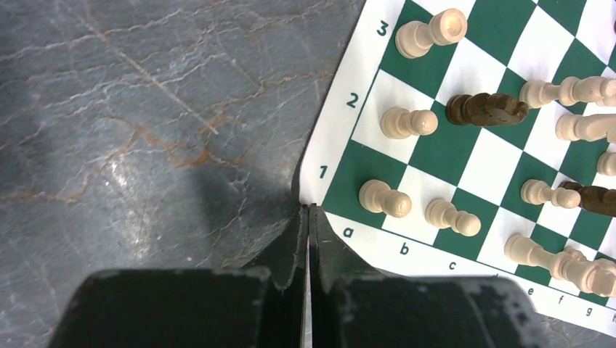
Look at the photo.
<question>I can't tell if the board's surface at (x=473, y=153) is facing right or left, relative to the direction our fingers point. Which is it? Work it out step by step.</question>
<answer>Normal (right, down, forward): x=0.30, y=0.16, z=-0.94
Fingers: x=0.01, y=-0.77, z=0.64
Result: Right</answer>
